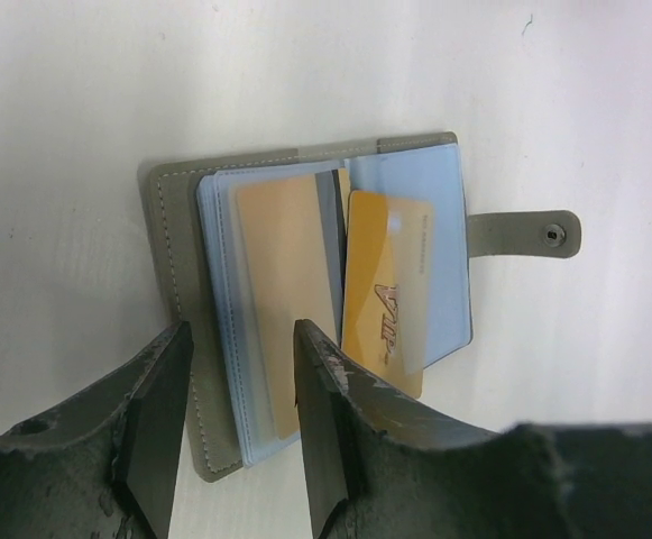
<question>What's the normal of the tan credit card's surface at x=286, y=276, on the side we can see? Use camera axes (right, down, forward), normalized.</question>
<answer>x=0.69, y=0.07, z=-0.72</answer>
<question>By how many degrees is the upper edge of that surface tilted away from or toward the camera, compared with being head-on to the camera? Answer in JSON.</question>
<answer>{"direction": "toward", "degrees": 6}</answer>
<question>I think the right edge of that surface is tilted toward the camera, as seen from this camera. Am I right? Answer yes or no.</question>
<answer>no</answer>
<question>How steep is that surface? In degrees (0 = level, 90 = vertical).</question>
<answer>1 degree</answer>
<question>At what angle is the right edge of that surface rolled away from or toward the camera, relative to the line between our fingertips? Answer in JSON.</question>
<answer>{"direction": "away", "degrees": 34}</answer>
